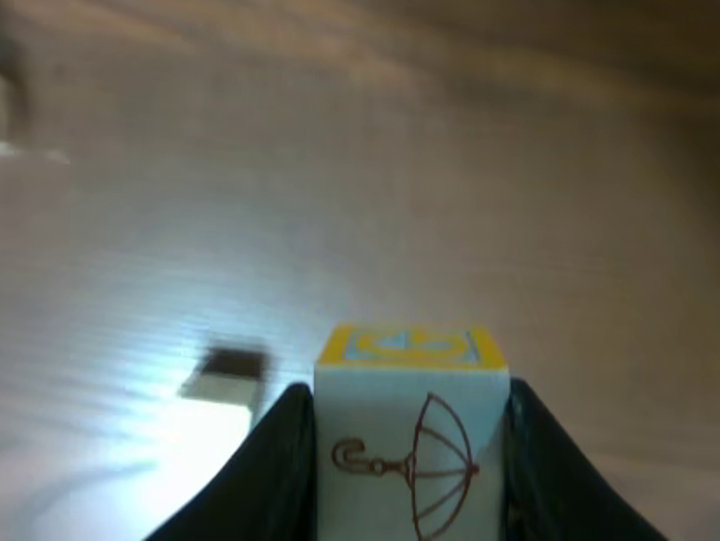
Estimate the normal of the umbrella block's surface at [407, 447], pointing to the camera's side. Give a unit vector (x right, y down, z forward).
[-0.04, 0.09, -1.00]
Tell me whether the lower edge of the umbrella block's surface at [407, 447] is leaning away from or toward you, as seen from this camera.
Away.
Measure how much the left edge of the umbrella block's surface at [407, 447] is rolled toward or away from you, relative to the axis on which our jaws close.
Toward by 2 degrees.
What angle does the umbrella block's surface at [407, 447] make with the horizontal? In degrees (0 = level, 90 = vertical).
5 degrees.
